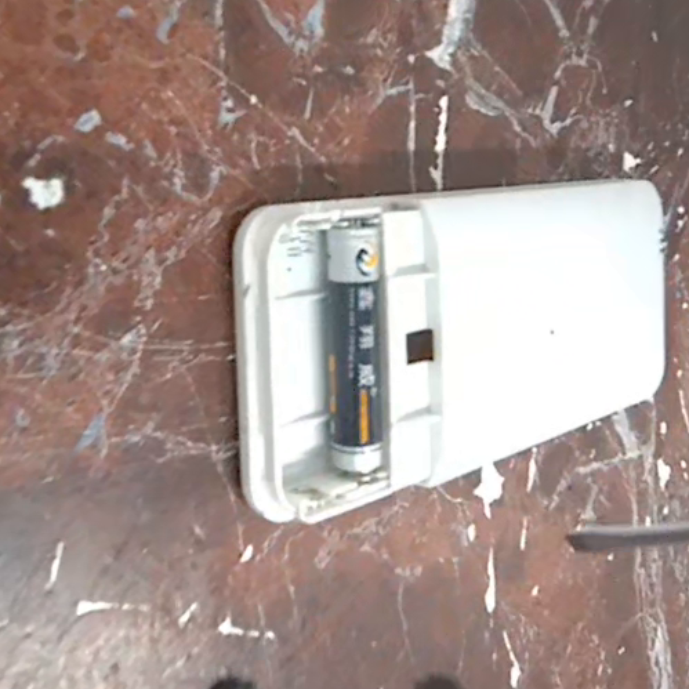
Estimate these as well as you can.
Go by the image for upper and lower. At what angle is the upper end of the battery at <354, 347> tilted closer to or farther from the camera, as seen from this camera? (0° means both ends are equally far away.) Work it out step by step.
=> Ends: upper <350, 223>; lower <358, 475>
Axis, lower to upper (right, down, forward): [-0.03, -0.98, -0.20]
Result: closer by 12°
